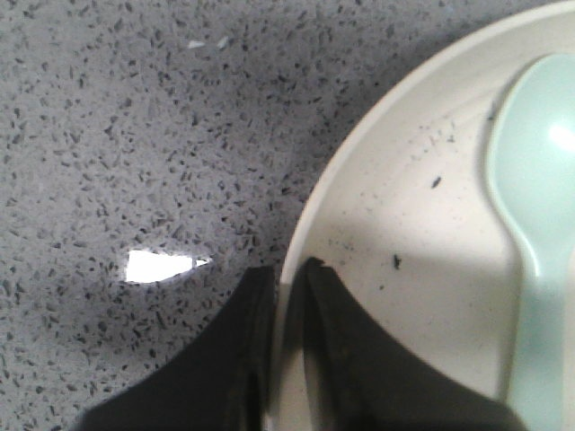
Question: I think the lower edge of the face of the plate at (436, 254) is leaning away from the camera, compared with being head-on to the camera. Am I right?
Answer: yes

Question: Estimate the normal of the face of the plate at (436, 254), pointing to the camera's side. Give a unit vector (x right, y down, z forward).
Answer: [0.03, 0.10, -0.99]

